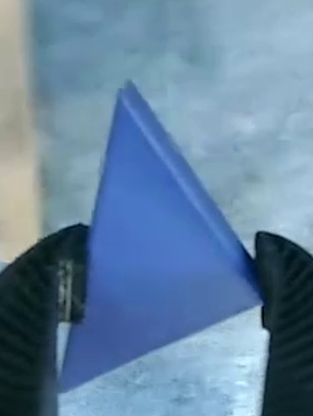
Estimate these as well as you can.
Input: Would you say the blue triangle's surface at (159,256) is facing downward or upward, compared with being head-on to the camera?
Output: Downward
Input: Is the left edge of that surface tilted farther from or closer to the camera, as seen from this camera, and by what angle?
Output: 14° farther from the camera
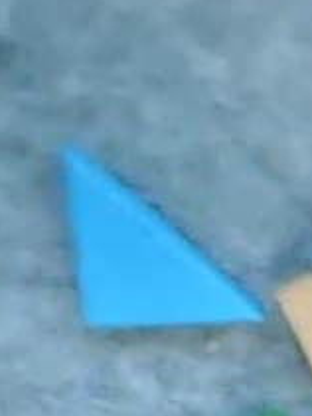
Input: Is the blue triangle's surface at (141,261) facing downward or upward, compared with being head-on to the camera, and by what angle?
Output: 7° downward
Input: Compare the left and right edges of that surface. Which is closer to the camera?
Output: The right edge
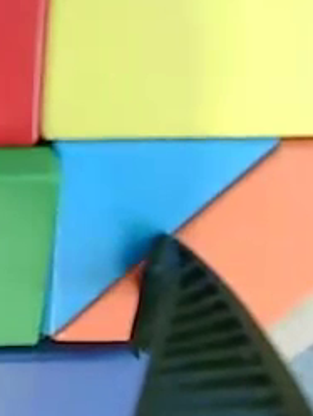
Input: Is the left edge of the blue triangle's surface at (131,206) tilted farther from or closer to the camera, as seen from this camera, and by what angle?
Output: 21° closer to the camera
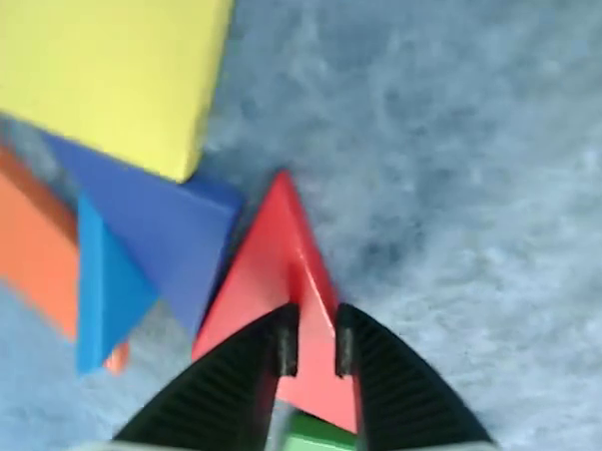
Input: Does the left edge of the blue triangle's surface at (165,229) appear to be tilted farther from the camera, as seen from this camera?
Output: Yes
